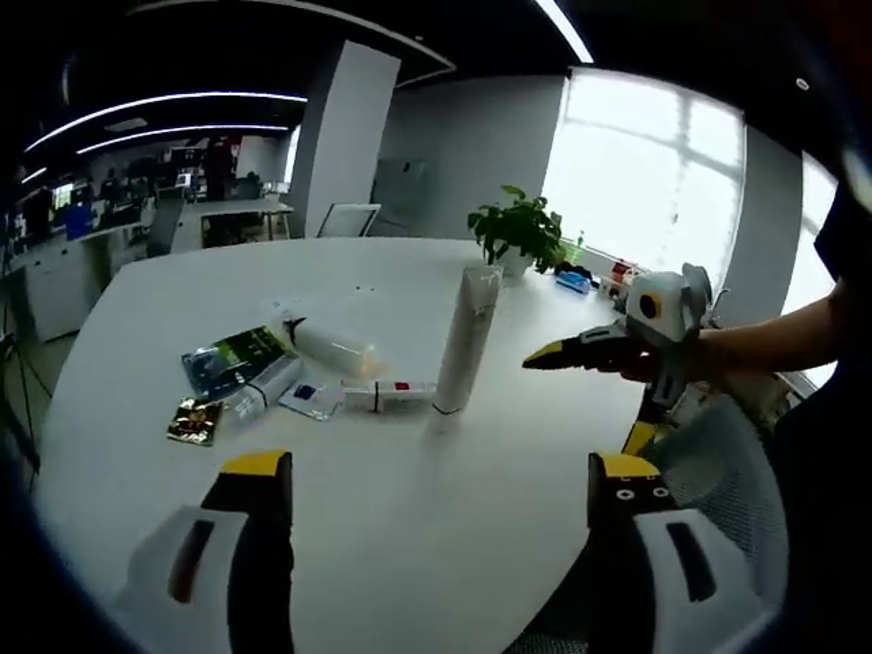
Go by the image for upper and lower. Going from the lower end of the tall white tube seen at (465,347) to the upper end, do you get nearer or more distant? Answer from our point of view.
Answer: nearer
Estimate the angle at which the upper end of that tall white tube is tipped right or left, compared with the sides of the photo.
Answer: 15° right
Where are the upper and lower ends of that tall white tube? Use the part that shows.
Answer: (487,263) and (441,431)
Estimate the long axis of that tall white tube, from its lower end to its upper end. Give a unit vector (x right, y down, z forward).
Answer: [0.19, -0.89, -0.41]
